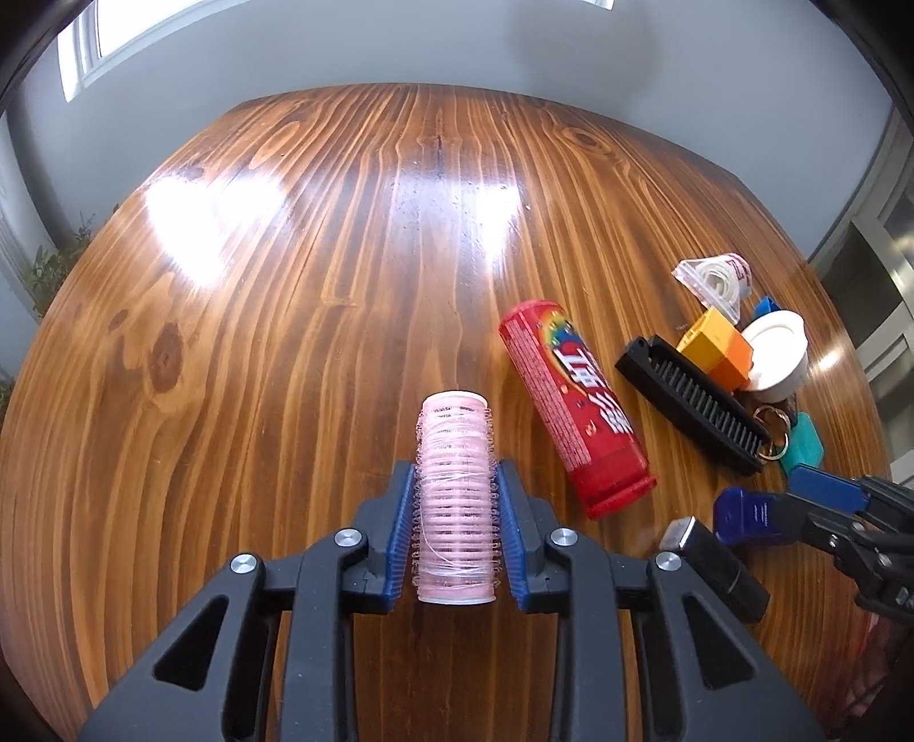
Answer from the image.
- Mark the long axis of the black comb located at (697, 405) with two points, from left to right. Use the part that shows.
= (626, 347) and (763, 466)
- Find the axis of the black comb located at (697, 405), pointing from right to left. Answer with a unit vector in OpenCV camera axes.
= x=-0.76, y=-0.58, z=0.30
